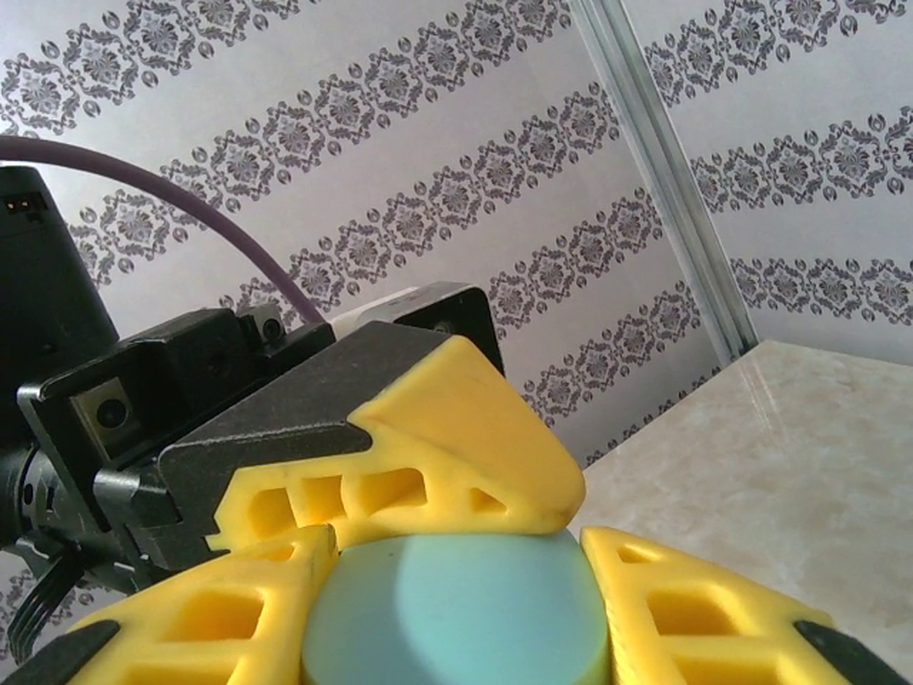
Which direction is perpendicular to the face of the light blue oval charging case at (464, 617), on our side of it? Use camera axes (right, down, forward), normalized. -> [-0.05, -0.98, -0.22]
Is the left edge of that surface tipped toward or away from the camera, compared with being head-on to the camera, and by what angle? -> Away from the camera by 4°
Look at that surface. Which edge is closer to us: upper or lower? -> The lower edge
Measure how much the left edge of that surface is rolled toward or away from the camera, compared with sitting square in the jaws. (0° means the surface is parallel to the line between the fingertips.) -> Away from the camera by 3°
